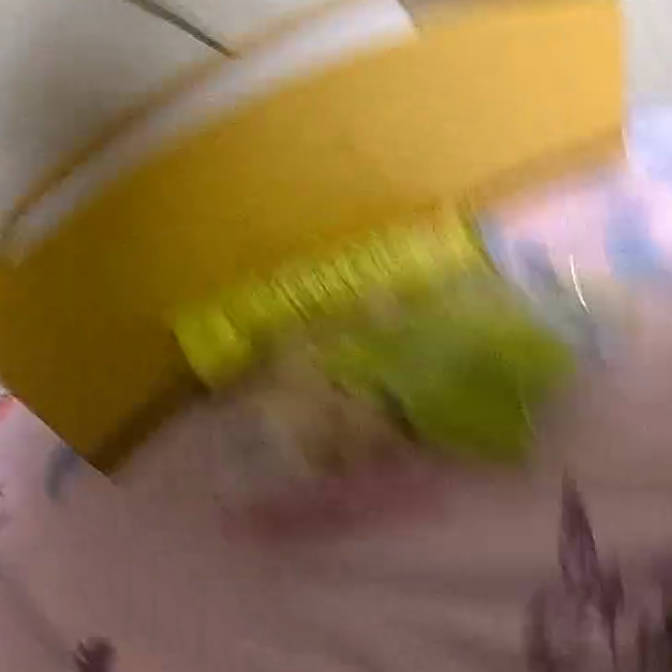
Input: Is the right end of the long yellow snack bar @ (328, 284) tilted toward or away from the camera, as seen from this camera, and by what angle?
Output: 17 deg away
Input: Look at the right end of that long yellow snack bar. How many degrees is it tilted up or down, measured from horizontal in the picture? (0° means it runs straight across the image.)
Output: 24 deg up
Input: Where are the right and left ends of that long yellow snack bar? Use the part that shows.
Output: (479, 227) and (185, 358)
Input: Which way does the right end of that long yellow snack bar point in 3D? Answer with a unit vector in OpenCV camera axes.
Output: [0.88, -0.41, 0.25]
